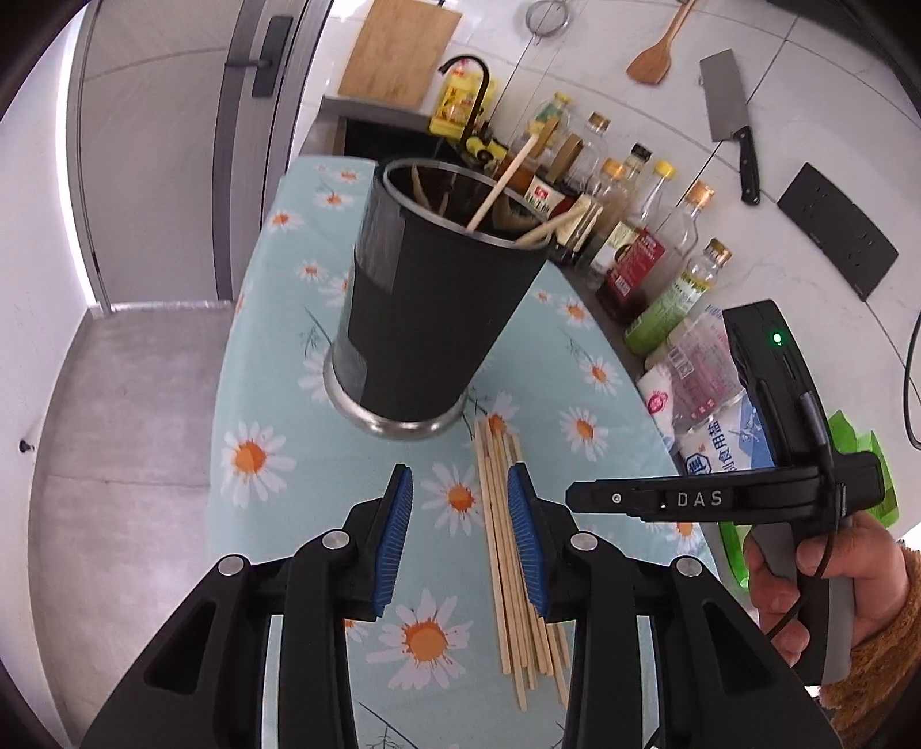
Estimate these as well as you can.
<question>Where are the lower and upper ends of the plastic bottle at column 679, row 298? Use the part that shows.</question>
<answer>column 632, row 352 and column 722, row 244</answer>
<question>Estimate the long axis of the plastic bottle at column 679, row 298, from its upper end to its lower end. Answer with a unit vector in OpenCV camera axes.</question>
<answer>[-0.43, 0.67, 0.61]</answer>
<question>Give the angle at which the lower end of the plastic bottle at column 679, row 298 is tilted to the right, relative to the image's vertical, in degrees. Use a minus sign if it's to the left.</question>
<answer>-40</answer>
